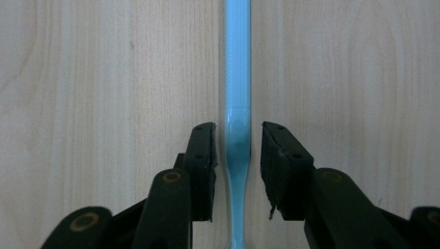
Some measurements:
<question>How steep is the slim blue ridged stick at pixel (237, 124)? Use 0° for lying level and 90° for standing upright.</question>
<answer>1 degree</answer>
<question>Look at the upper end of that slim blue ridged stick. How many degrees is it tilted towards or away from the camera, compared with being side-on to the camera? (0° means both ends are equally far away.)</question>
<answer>0 degrees</answer>
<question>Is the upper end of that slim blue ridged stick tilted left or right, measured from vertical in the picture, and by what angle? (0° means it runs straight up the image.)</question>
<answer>0 degrees</answer>
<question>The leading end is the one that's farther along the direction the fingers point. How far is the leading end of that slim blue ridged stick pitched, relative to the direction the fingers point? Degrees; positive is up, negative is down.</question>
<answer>72</answer>
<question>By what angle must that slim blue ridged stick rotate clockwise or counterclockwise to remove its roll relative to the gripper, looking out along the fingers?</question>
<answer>0 degrees</answer>
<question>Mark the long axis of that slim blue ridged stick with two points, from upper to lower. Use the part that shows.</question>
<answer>(237, 0) and (237, 248)</answer>
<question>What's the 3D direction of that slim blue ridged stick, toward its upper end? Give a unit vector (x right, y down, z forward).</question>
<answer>x=0.00, y=-1.00, z=0.01</answer>
